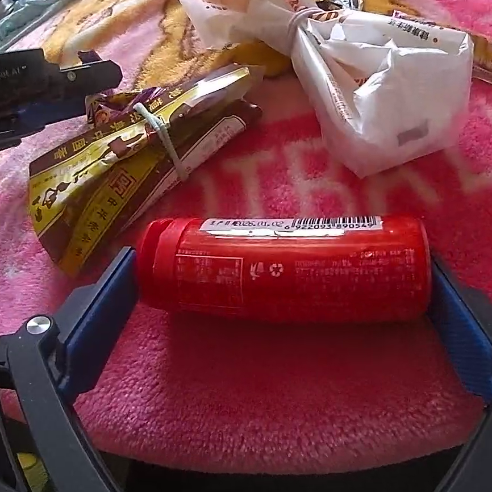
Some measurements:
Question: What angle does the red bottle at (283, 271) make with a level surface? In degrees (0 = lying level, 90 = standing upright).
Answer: 4 degrees

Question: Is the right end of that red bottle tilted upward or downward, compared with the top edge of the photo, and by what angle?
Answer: 2 degrees down

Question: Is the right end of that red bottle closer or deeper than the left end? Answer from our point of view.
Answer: closer

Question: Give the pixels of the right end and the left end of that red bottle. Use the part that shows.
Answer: (430, 269) and (137, 258)

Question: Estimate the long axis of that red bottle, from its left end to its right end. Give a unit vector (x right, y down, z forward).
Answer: x=0.96, y=0.04, z=-0.27

